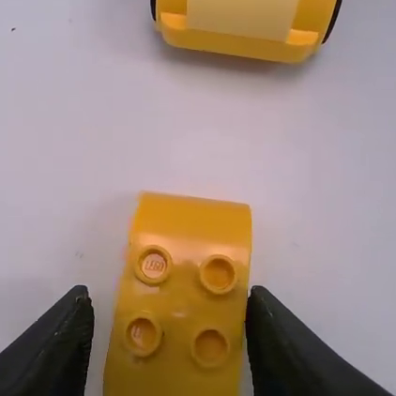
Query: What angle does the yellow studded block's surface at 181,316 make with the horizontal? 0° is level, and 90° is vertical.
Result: 2°
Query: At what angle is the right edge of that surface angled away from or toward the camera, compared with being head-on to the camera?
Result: 0°
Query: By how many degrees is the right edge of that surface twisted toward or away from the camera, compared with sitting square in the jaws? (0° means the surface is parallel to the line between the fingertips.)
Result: 2° toward the camera
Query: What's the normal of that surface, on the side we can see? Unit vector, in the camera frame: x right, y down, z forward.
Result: [0.04, -0.23, -0.97]
